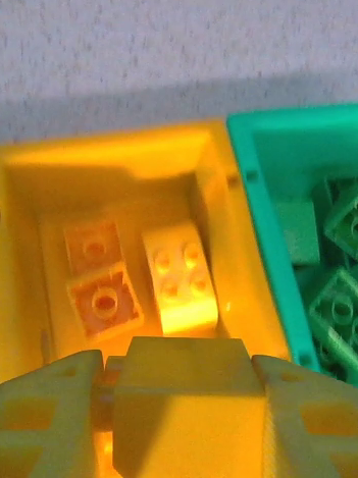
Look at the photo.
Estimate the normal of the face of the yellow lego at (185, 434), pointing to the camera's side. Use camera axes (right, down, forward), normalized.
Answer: x=0.01, y=0.19, z=-0.98
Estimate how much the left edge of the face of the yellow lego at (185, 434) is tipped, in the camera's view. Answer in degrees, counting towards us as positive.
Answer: 1
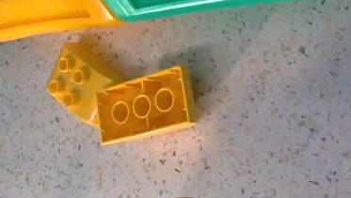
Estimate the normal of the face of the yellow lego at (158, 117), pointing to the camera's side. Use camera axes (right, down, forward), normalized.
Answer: x=-0.62, y=0.01, z=-0.78
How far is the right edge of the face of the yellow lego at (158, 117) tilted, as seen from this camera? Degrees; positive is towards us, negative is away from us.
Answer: 41
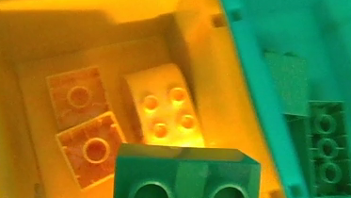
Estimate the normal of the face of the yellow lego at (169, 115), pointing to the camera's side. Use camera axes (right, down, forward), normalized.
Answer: x=0.21, y=-0.23, z=-0.95
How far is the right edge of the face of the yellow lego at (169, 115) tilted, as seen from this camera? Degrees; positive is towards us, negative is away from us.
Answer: -11
